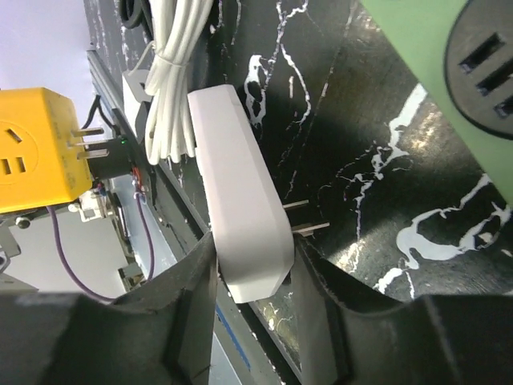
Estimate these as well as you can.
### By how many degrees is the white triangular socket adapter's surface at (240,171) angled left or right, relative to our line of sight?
left by 5 degrees

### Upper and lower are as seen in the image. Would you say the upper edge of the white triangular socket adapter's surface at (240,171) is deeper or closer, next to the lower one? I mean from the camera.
deeper

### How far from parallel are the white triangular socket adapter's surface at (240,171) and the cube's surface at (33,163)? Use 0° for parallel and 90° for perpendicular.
53 degrees

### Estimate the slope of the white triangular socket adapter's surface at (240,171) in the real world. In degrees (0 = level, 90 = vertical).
77 degrees

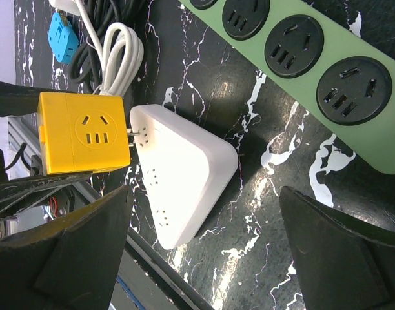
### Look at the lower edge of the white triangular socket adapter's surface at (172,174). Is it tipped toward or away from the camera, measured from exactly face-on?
away

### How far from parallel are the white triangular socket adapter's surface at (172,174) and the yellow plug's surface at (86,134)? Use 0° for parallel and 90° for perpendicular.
87 degrees

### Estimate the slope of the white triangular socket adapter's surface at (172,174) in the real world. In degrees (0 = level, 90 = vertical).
10 degrees

